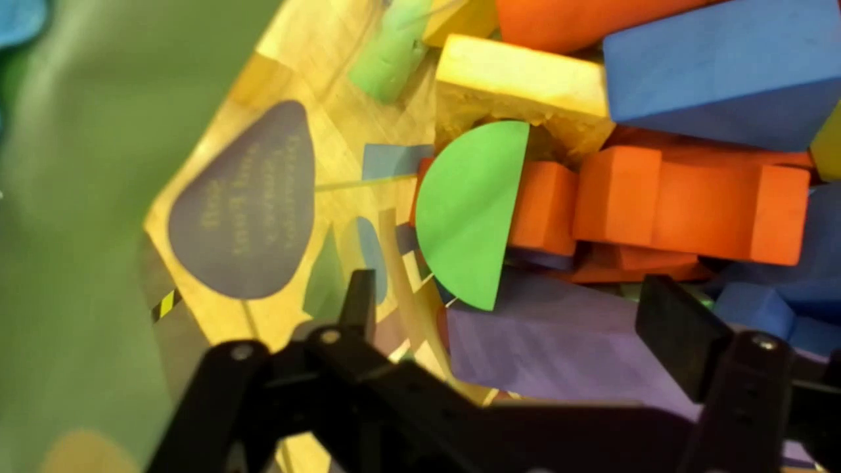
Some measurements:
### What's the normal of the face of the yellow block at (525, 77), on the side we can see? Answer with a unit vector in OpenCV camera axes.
[-0.07, -0.14, -0.99]

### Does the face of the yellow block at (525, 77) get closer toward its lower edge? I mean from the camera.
Yes

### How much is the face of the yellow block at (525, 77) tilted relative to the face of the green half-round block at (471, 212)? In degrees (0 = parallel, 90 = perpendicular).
10 deg

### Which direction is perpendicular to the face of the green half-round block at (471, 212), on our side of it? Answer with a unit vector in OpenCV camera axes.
[0.01, 0.01, -1.00]

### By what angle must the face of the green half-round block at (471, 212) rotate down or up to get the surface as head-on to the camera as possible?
Turn it down by 2 deg

